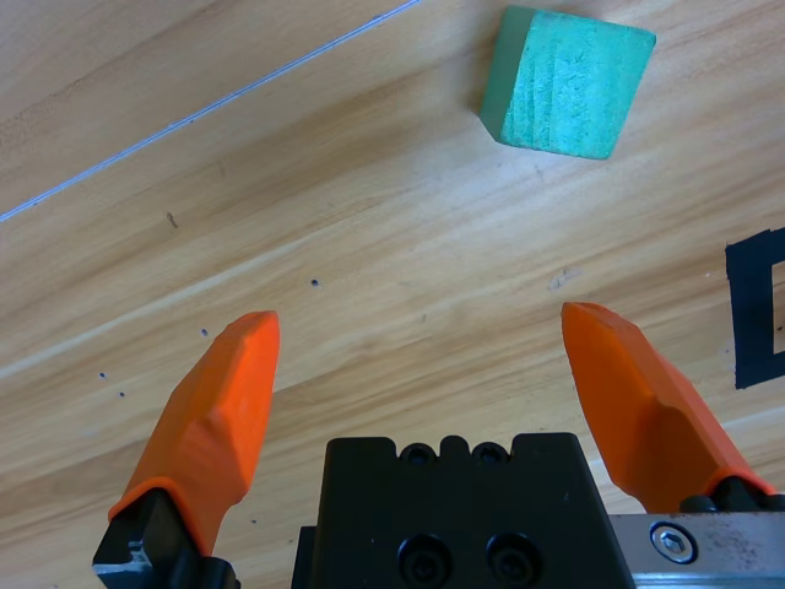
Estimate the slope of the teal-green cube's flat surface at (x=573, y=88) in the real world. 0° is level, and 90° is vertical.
2°
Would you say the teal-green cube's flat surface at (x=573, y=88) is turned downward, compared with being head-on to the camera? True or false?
true
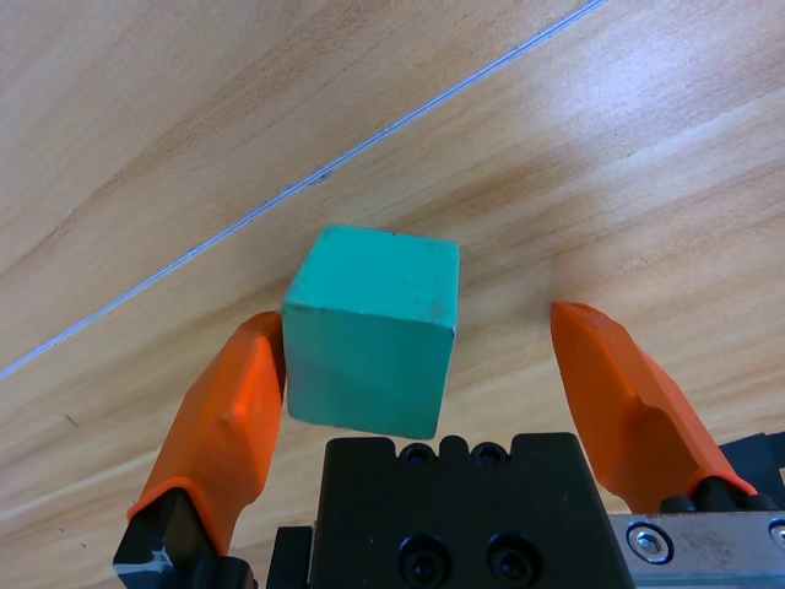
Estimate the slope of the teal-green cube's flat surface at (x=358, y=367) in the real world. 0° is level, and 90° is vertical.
2°
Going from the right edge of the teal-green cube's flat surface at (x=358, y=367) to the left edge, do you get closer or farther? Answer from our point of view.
farther
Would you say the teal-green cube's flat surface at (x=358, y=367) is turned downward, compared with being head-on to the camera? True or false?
true
